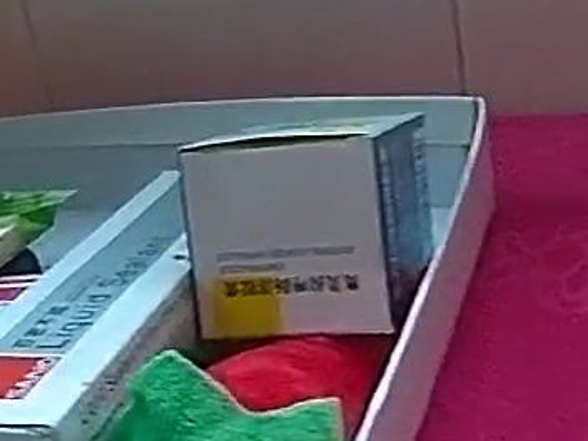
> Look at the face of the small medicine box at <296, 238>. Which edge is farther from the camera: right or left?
left
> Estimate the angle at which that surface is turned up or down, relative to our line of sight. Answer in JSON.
{"direction": "down", "degrees": 10}
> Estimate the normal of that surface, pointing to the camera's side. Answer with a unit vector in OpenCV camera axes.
(-0.30, 0.15, -0.94)
